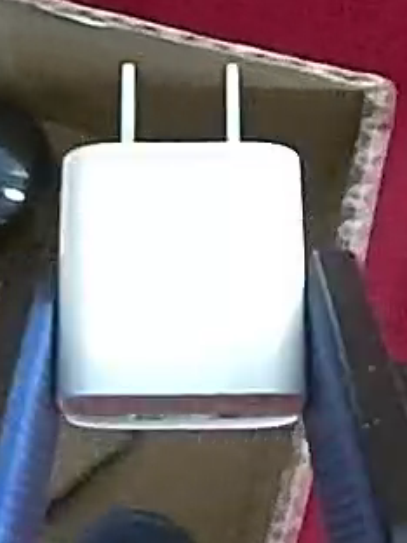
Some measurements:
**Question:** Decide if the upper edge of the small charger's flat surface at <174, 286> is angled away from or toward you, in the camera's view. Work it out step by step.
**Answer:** Normal (right, down, forward): [0.03, -0.25, -0.97]
Result: away

